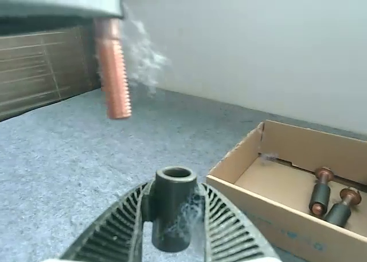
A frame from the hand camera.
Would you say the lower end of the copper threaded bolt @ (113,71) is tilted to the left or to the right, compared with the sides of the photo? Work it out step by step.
Ends: lower (119,118); upper (105,18)
Result: right
